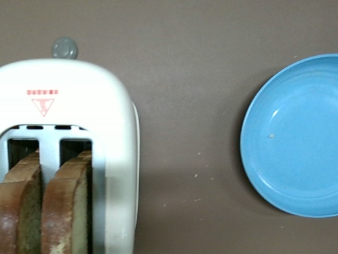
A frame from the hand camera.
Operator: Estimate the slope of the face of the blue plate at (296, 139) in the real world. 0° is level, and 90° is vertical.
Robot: 1 deg.
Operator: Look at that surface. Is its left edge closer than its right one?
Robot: Yes.
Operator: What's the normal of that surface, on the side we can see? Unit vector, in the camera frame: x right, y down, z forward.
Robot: [0.13, 0.00, -0.99]
